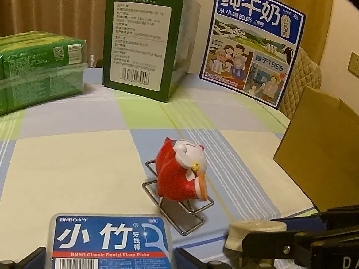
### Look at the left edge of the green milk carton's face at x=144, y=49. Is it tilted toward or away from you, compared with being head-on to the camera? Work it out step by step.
Normal (right, down, forward): [-0.20, 0.45, -0.87]
Result: Away

